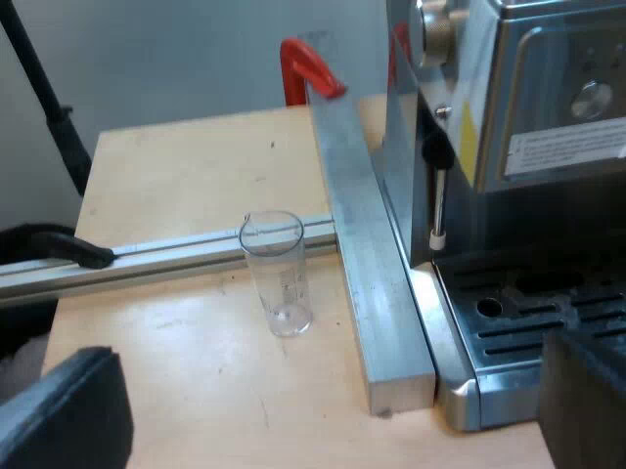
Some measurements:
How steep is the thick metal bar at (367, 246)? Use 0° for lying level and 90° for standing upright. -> 0 degrees
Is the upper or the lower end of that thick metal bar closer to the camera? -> Lower
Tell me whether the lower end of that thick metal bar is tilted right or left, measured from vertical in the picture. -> Right
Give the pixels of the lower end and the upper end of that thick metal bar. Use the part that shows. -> (405, 411) and (329, 83)
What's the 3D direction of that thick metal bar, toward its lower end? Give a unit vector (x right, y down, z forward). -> (0.10, 0.69, -0.72)
